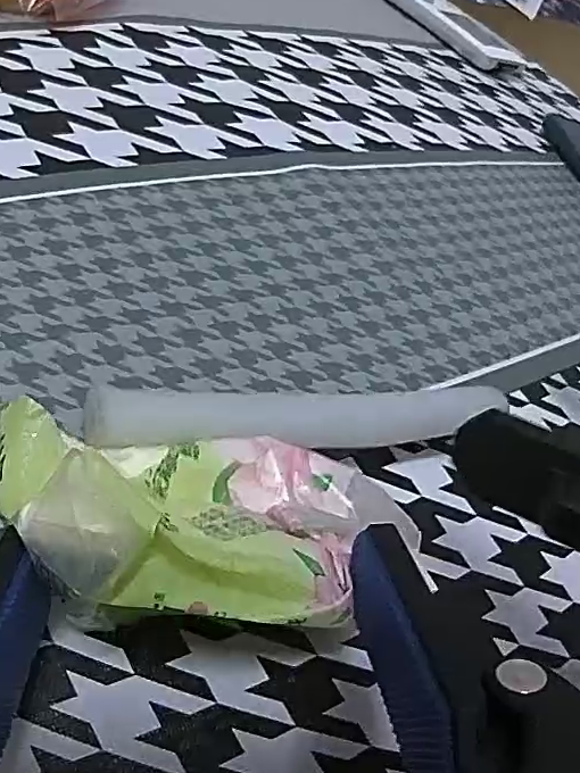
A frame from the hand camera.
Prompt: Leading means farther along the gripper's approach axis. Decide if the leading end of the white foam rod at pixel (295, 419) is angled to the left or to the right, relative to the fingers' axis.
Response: to the right

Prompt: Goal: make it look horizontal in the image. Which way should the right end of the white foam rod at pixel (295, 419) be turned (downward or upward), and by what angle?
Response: 0°

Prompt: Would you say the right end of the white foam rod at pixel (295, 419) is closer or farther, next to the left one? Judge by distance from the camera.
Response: farther

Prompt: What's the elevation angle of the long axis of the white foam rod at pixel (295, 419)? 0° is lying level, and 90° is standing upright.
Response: 4°

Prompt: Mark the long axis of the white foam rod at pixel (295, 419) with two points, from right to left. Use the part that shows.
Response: (505, 416) and (83, 418)

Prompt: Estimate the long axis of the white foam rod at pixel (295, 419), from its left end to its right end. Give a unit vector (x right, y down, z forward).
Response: [0.88, 0.02, 0.48]

